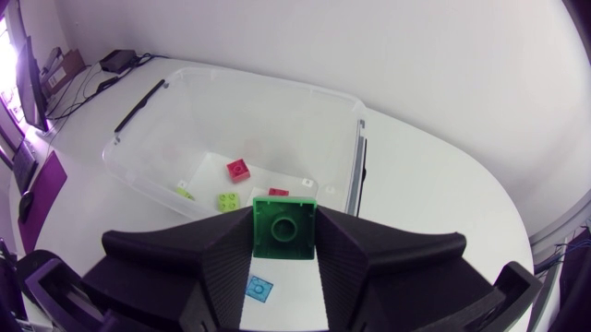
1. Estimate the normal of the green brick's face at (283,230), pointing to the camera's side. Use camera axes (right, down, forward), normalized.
x=0.02, y=0.01, z=-1.00
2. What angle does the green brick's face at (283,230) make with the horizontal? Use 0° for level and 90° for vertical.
34 degrees.
